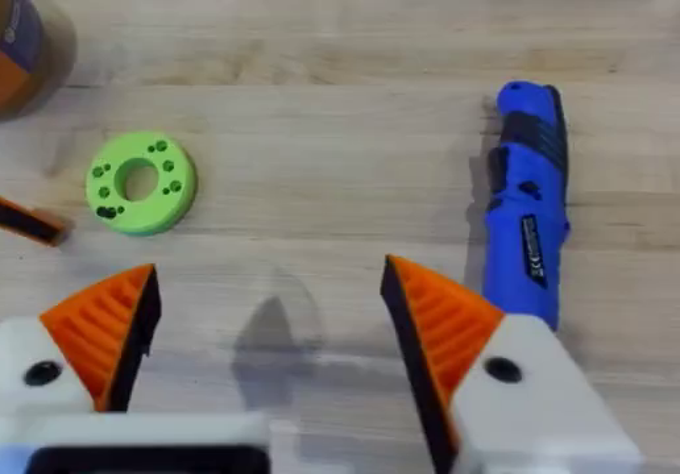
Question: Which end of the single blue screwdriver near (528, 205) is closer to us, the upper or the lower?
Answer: lower

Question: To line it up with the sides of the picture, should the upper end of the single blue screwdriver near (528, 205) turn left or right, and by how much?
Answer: turn it 4 degrees left

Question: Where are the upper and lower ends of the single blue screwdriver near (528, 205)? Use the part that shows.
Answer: (536, 79) and (520, 326)

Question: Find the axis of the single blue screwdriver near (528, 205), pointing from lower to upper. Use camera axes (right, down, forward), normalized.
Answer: (0.16, -0.95, 0.27)

